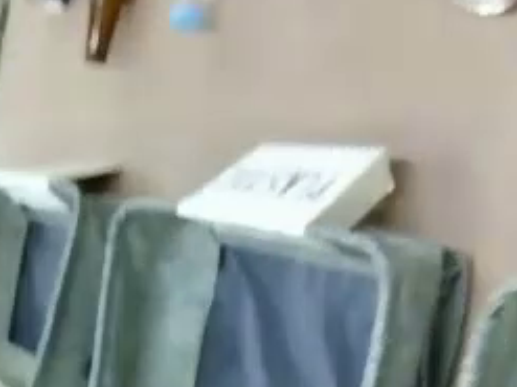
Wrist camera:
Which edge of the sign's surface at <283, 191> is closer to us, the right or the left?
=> the right edge
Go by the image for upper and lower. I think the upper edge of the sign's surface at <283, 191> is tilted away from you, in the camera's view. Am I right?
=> yep
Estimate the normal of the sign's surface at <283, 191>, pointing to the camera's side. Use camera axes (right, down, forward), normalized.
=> x=-0.34, y=-0.84, z=-0.43
